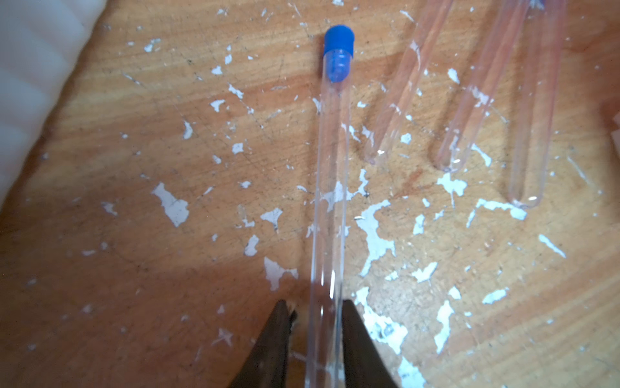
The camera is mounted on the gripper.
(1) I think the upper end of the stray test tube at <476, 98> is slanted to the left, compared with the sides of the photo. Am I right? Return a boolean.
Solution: false
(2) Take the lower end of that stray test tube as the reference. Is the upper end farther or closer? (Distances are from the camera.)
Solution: farther
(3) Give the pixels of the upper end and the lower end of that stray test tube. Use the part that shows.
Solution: <518, 0> and <445, 171>
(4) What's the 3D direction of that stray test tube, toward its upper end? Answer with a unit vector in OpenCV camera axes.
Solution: (0.50, -0.85, 0.16)
